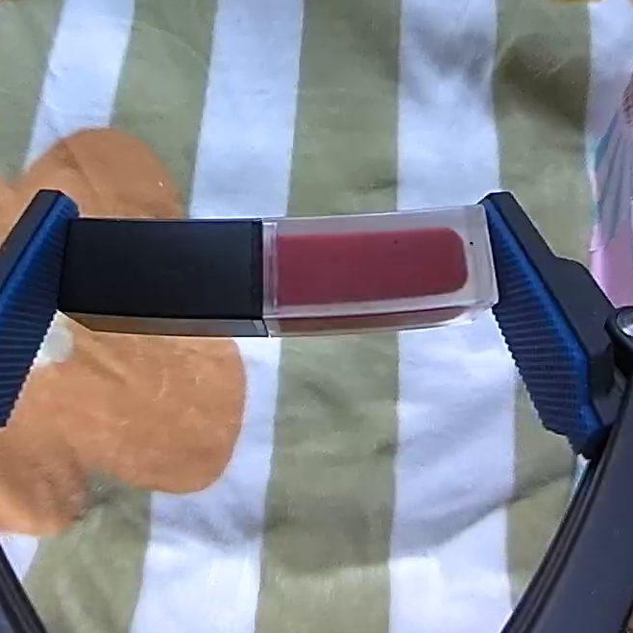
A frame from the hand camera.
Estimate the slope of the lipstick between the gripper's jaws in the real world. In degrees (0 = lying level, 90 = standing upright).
1 degree
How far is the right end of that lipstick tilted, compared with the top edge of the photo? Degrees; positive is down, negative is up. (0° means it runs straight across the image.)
-2
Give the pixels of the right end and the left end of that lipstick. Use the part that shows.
column 494, row 261 and column 58, row 274
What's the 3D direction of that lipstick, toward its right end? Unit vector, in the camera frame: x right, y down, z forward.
(1.00, -0.04, 0.02)
